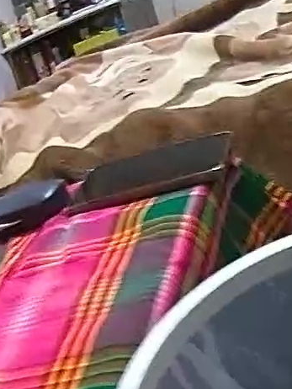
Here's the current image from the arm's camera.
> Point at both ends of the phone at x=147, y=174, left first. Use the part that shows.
x=62, y=201 and x=233, y=151
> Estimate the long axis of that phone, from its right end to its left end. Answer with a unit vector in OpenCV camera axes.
x=-0.89, y=0.23, z=0.38
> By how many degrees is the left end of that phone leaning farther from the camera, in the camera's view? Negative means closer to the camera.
23
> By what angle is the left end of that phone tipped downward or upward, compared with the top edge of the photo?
16 degrees down.
